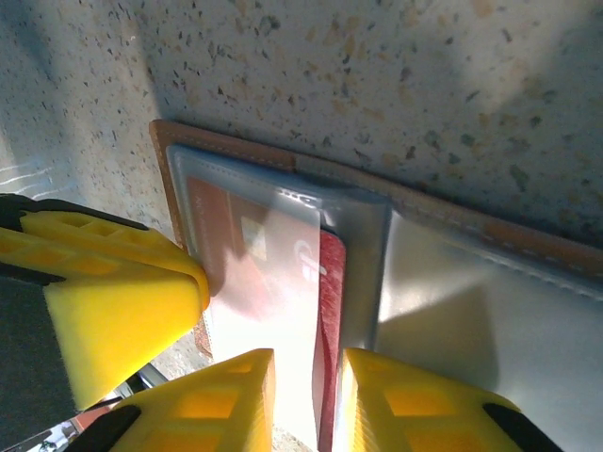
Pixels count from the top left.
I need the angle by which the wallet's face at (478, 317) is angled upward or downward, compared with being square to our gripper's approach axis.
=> Down by 1 degree.
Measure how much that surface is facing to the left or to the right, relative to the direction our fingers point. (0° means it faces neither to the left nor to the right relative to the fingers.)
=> Left by 40 degrees.
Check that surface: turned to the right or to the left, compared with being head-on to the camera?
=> Left.
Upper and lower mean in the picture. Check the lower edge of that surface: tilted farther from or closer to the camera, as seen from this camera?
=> Farther.
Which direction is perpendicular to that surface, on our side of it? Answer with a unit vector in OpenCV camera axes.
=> (-0.65, 0.35, -0.68)
